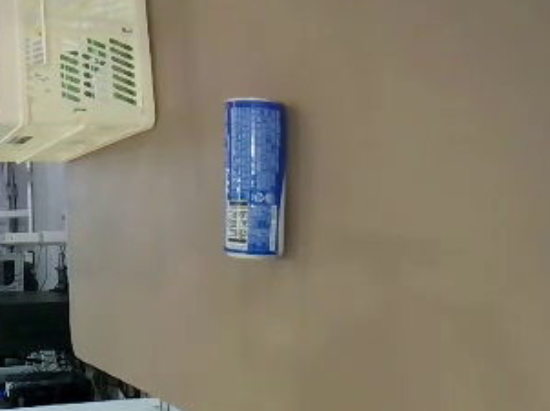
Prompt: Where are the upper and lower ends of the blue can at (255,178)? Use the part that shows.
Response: (255,99) and (252,258)

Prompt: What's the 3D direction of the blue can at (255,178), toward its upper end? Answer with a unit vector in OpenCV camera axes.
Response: x=0.06, y=-1.00, z=-0.01

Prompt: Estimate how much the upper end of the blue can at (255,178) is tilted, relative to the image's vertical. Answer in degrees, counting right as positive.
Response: 1

